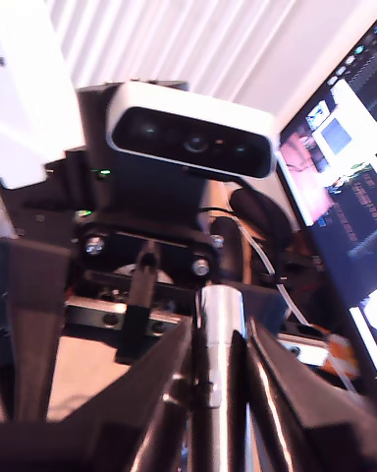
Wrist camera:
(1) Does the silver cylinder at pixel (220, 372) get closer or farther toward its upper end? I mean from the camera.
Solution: Farther
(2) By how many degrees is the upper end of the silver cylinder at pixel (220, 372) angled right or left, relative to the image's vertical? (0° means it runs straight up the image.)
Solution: 2 degrees left
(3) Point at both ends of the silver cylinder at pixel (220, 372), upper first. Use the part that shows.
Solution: (217, 285) and (224, 471)
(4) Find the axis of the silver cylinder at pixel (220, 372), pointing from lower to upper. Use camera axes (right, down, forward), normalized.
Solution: x=0.01, y=-0.80, z=0.59
